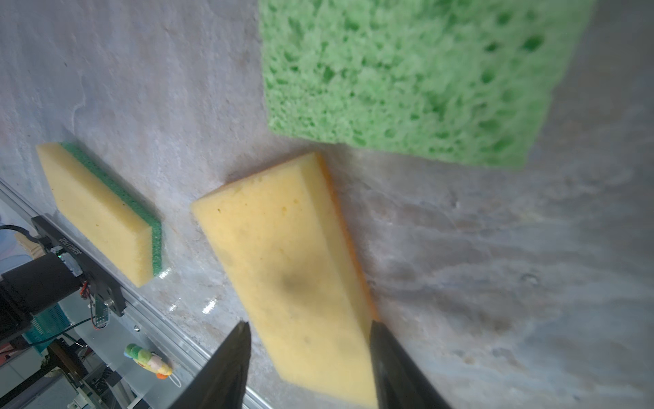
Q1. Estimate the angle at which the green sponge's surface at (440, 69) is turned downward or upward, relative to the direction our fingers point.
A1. 3 degrees downward

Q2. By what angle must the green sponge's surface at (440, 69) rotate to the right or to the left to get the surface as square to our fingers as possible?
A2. Turn it 29 degrees to the right

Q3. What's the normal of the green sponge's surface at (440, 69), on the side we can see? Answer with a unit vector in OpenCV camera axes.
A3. [-0.42, 0.44, -0.80]

